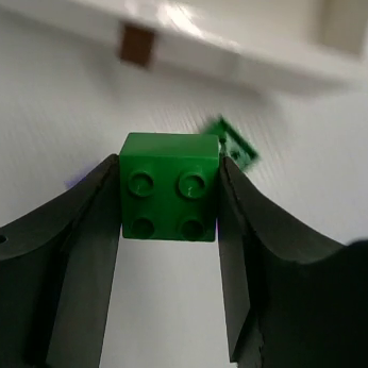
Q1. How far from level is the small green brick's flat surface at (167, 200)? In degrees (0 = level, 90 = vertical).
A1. 24°.

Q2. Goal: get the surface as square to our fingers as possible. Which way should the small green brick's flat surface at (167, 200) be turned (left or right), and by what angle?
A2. 0°.

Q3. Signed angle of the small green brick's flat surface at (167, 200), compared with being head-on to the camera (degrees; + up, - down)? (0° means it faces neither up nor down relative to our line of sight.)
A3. -31

